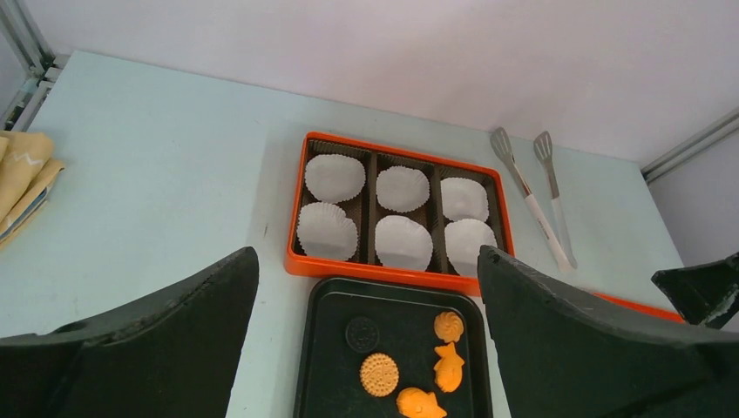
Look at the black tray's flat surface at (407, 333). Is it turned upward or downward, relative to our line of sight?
Up
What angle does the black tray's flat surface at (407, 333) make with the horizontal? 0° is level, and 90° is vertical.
0°
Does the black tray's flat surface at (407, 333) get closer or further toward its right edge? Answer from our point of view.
Further
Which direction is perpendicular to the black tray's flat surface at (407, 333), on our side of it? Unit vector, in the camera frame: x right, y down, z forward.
x=0.27, y=-0.49, z=-0.83
